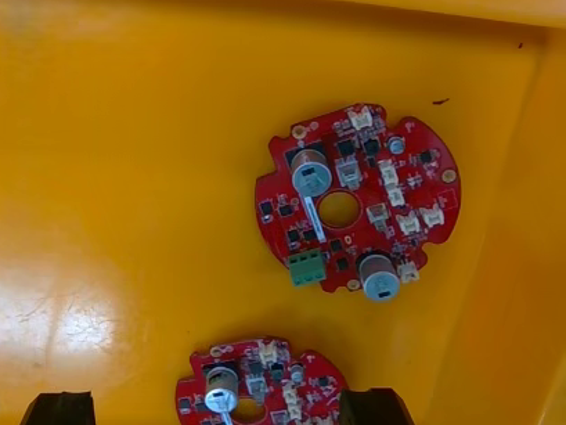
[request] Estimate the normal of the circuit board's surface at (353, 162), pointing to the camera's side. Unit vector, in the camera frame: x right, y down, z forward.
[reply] (0.04, 0.50, -0.87)
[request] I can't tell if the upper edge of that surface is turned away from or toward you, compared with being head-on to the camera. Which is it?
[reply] toward me
